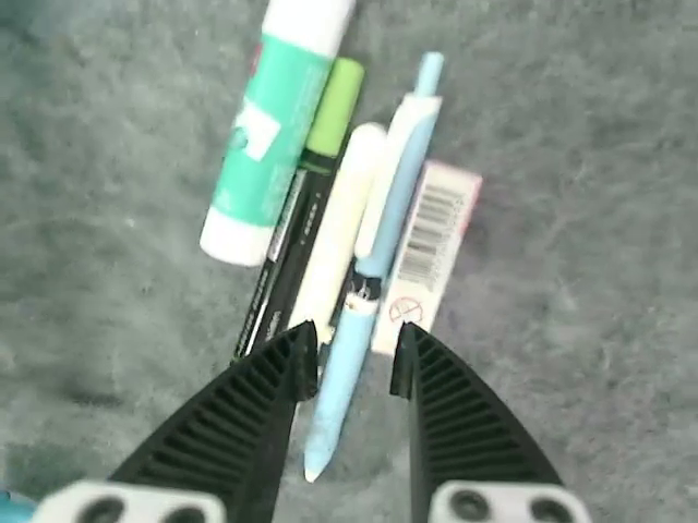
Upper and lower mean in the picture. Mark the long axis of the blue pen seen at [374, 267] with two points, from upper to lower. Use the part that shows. [438, 53] and [310, 482]
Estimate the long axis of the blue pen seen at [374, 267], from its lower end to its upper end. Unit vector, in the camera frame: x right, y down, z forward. x=0.27, y=-0.93, z=-0.25
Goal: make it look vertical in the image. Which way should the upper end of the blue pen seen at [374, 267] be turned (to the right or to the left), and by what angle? turn it 17° to the left
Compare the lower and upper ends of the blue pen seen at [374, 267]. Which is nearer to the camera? the upper end
